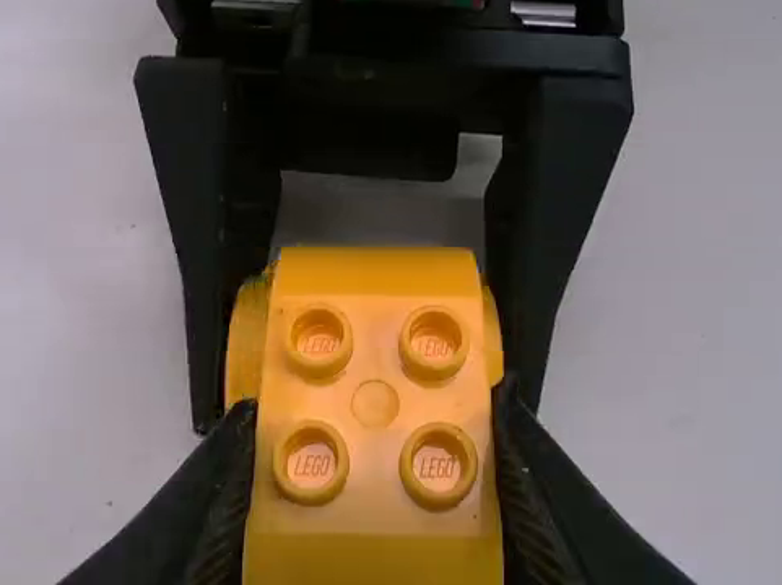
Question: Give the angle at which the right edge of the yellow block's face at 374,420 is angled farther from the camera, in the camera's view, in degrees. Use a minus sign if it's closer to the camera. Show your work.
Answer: Normal (right, down, forward): (0.06, -0.41, -0.91)
Result: 2

